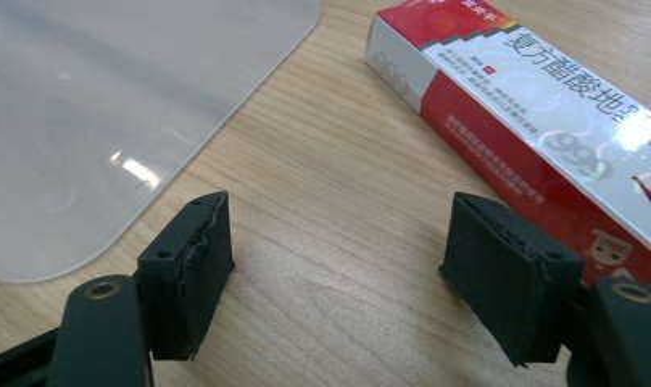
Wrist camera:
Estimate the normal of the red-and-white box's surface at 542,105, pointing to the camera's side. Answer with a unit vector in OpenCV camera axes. (0.02, -0.51, -0.86)
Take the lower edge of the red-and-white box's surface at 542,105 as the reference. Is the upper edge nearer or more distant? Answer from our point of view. More distant
